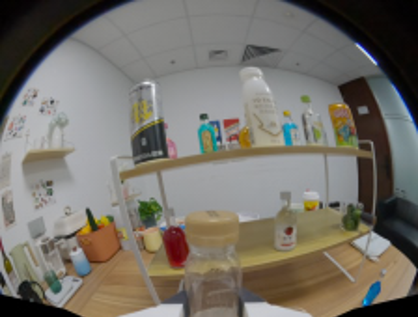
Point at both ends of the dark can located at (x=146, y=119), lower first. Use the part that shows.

(x=150, y=160) and (x=145, y=81)

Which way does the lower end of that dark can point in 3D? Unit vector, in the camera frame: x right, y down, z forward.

[0.13, 0.99, -0.05]

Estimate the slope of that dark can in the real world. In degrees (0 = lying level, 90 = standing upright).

89°

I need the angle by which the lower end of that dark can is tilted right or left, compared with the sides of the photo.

4° right

